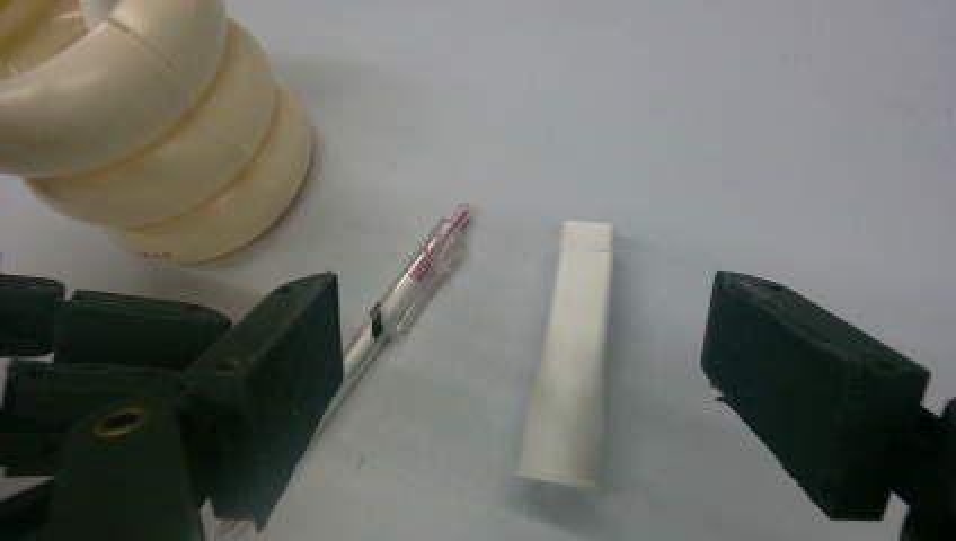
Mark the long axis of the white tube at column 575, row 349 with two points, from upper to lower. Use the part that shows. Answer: column 588, row 222 and column 559, row 485
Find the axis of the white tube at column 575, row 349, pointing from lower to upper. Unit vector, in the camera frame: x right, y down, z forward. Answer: x=0.18, y=-0.90, z=0.40
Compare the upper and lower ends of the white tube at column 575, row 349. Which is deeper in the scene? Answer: The upper end.
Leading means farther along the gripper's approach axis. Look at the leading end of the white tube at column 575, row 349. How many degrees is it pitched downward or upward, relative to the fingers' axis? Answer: 49 degrees upward.
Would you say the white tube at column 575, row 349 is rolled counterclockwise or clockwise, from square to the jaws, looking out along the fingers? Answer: Clockwise.
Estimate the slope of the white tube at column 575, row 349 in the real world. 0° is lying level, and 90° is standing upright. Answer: 1 degree.
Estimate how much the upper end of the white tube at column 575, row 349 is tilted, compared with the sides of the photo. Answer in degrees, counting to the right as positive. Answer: 6
